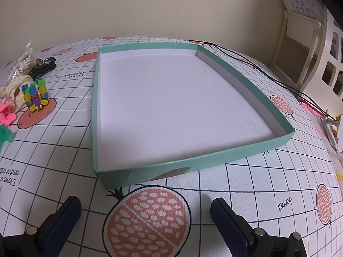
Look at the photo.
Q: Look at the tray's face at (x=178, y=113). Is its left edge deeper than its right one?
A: no
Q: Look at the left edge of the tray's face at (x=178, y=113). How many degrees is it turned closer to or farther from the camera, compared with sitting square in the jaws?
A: 0 deg
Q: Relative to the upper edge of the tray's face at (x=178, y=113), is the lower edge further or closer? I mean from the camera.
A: closer
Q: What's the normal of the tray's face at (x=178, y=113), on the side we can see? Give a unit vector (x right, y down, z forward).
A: x=0.14, y=-0.69, z=-0.71
